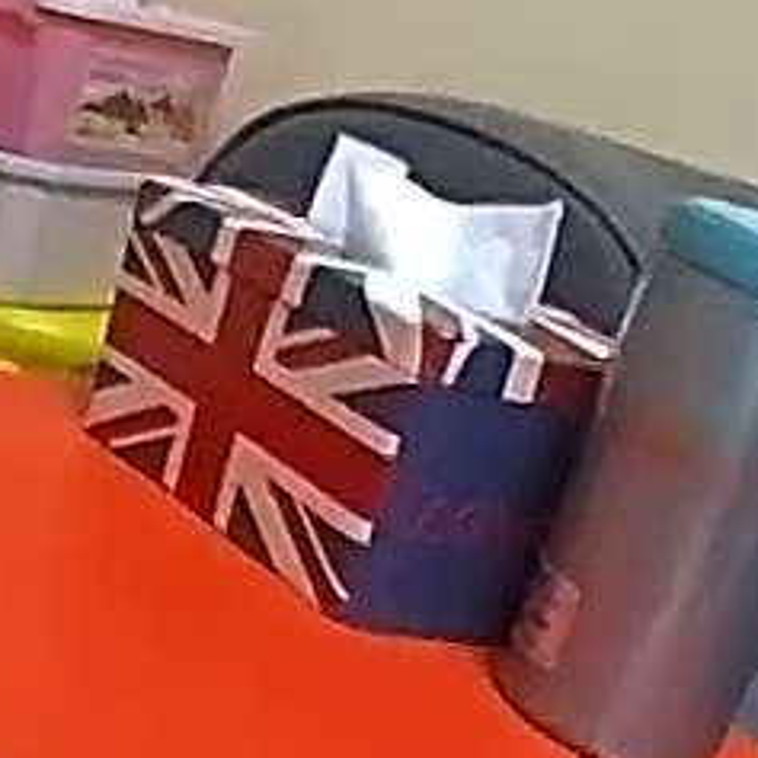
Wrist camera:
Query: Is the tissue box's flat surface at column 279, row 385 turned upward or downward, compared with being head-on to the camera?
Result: Upward.
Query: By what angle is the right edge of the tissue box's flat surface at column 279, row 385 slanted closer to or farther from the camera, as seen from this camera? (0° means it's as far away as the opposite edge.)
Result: Closer to the camera by 54°.
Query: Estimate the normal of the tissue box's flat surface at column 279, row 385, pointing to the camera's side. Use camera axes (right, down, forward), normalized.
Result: x=-0.77, y=-0.11, z=-0.62
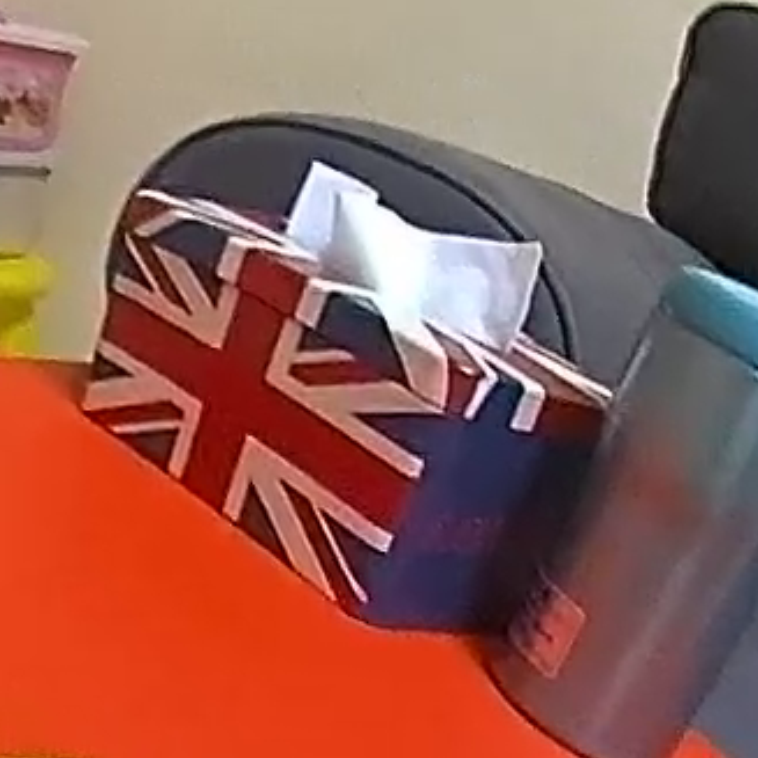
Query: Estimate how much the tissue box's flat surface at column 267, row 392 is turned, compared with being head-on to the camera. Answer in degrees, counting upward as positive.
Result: 5
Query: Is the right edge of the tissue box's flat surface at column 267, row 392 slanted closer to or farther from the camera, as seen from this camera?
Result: Closer to the camera.
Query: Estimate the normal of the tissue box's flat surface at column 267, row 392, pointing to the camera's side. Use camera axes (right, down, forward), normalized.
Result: x=-0.66, y=-0.09, z=-0.74
